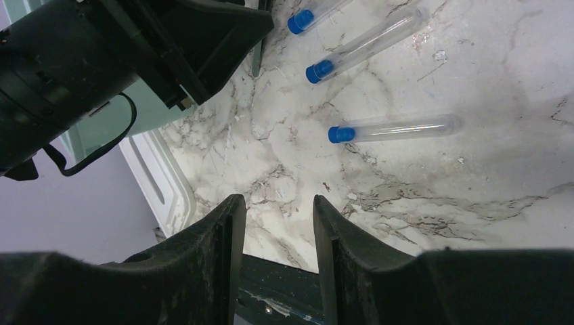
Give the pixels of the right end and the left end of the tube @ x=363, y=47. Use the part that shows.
x=427, y=10 and x=308, y=79
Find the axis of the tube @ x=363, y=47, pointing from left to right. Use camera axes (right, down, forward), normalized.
x=0.67, y=-0.22, z=-0.71
